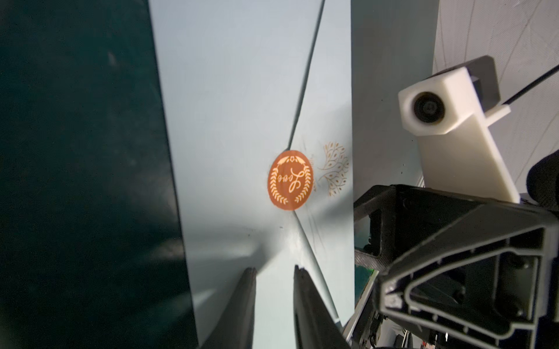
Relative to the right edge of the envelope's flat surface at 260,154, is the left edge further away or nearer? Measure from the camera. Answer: Nearer
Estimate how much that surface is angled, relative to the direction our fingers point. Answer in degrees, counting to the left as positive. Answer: -43
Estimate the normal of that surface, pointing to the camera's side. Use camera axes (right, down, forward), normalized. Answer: x=0.68, y=0.17, z=-0.71
